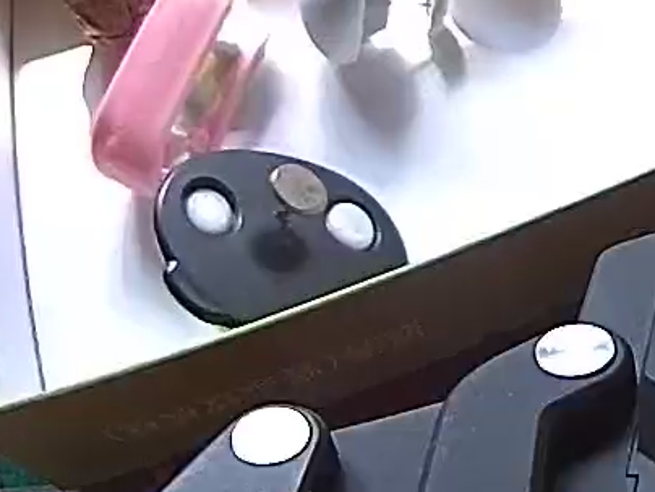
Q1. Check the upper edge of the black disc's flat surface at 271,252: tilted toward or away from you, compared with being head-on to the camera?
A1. away from me

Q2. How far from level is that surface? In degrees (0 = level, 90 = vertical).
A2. 36 deg

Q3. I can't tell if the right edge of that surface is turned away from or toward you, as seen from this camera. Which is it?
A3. away from me

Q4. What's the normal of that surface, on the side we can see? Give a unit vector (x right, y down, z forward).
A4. [0.31, -0.59, -0.74]

